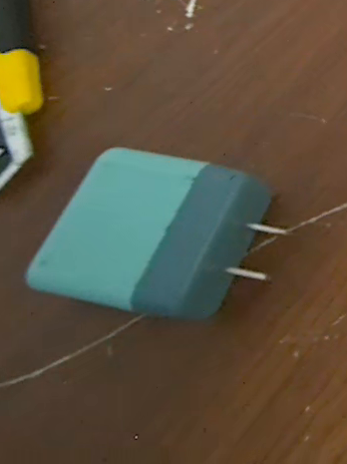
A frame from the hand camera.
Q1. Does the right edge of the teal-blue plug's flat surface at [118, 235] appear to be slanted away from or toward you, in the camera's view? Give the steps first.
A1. Normal (right, down, forward): x=-0.46, y=-0.18, z=-0.87
Result: toward

